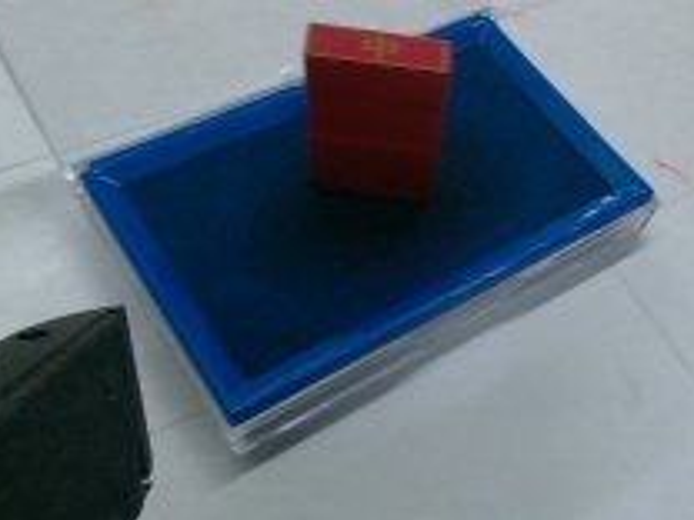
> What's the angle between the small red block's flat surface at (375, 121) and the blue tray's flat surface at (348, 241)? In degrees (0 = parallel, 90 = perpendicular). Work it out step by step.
Normal (right, down, forward): [-0.13, 0.80, -0.59]
Other normal: [-0.01, -0.58, -0.81]
Result: 89°.
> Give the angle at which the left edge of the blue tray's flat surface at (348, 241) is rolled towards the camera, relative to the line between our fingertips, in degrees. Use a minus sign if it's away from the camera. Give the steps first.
Normal (right, down, forward): [-0.01, -0.58, -0.81]
Line between the fingertips: [0.99, -0.01, -0.14]
Result: 7
